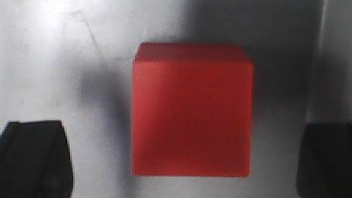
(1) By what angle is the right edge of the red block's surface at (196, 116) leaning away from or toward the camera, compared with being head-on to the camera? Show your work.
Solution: Normal (right, down, forward): [-0.04, 0.22, -0.97]
Result: 0°
